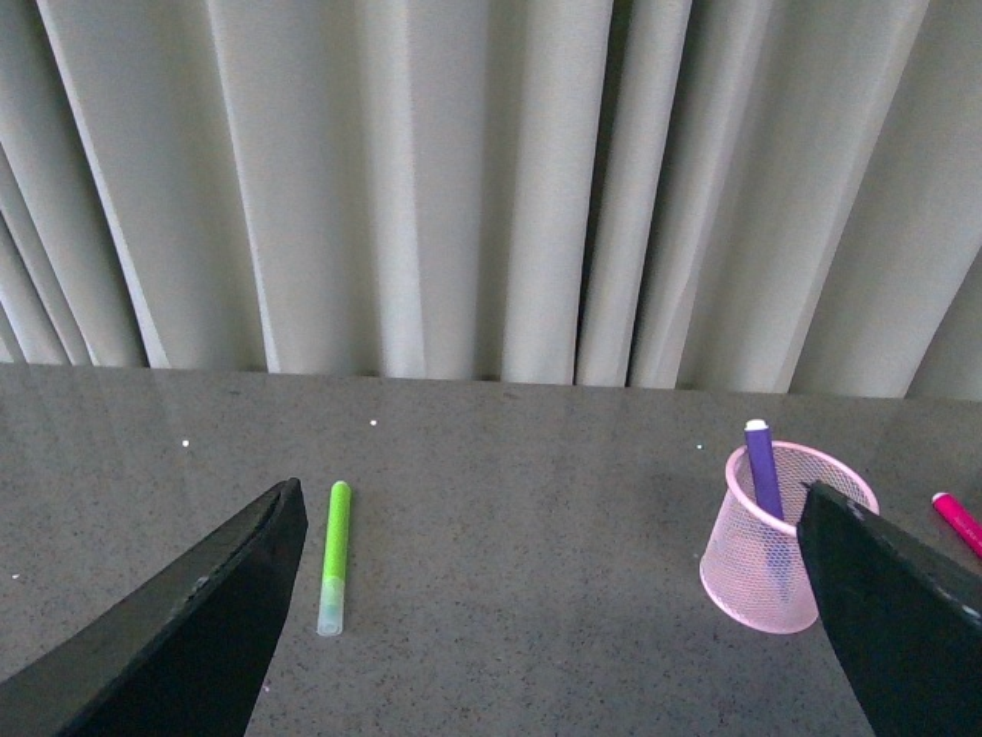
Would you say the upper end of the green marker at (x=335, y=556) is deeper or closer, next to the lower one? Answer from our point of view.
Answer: Deeper.
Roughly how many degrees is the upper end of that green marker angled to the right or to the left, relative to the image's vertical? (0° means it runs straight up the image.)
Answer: 5° right.
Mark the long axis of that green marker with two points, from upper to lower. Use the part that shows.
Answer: (x=341, y=481) and (x=329, y=636)
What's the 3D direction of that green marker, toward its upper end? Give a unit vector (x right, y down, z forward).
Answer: [-0.14, -0.52, 0.84]
